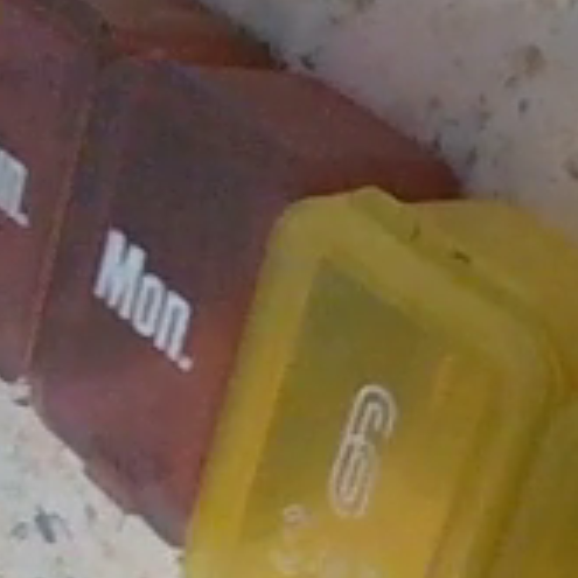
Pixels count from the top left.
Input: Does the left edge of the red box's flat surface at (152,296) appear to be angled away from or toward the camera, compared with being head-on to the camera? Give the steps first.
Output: Normal (right, down, forward): x=-0.77, y=0.10, z=-0.63
Result: Away.
